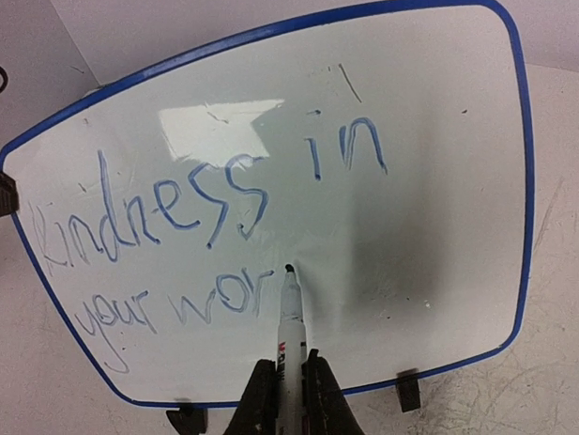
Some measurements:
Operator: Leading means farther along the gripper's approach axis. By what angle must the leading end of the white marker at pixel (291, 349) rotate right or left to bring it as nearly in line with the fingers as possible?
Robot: 0°.
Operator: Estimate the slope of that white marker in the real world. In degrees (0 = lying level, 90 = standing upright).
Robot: 34°.
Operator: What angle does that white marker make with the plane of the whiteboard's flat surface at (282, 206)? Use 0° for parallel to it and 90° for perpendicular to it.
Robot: 88°.
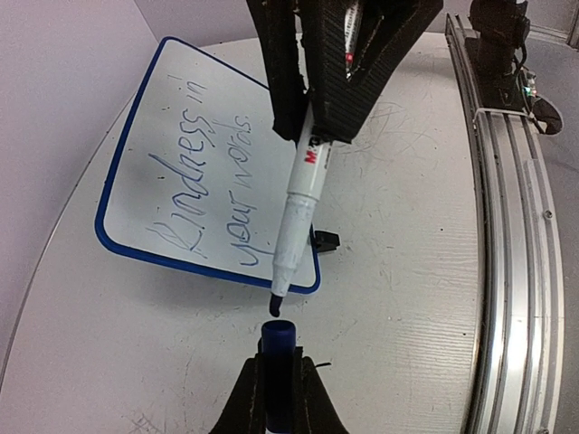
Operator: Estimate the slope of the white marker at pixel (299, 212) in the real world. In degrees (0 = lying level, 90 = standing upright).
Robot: 26°.
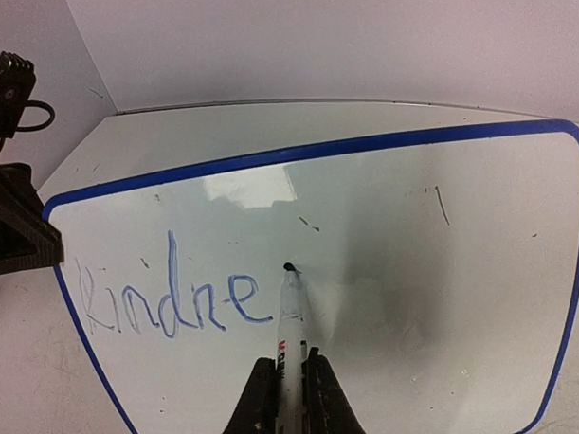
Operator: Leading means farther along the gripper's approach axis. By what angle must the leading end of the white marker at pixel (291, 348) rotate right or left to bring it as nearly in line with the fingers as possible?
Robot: Turn it left by 1°.
